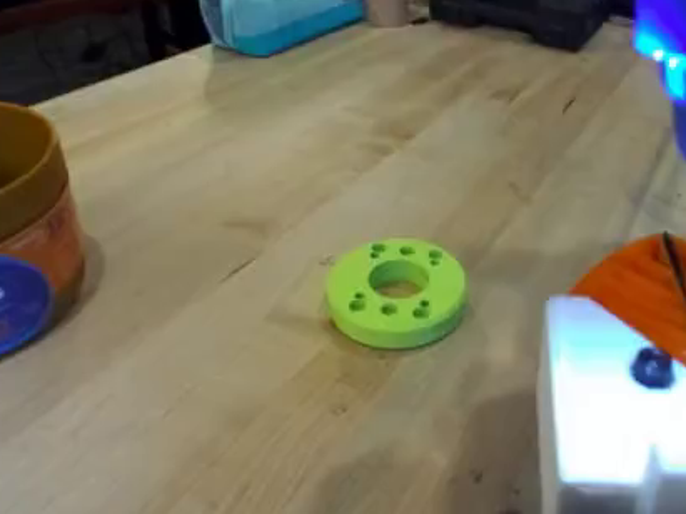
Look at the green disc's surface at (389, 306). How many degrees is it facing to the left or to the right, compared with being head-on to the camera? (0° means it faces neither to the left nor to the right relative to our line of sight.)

1° left

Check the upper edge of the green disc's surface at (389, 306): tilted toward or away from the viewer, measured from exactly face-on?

away

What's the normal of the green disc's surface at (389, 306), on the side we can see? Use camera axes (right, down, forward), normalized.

[-0.05, -0.76, -0.65]

